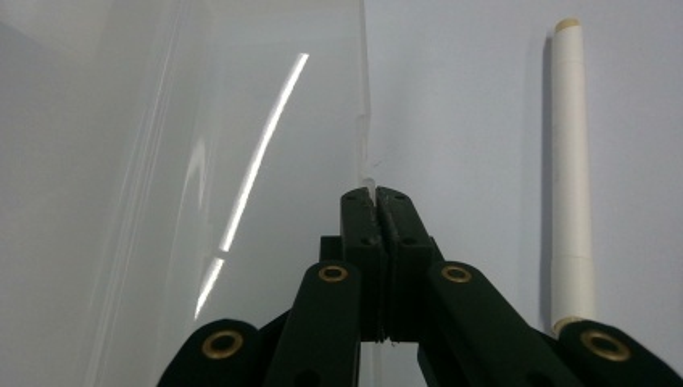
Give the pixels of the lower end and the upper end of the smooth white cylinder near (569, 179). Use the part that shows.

(573, 335) and (565, 20)

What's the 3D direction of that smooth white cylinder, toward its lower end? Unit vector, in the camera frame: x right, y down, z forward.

[-0.22, 0.90, -0.37]

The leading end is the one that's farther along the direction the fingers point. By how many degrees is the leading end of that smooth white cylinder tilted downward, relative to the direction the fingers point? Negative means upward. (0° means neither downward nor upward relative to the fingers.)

-51

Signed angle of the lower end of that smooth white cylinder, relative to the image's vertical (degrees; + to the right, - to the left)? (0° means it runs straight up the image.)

1

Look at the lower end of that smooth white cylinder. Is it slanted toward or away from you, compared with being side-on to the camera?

Toward

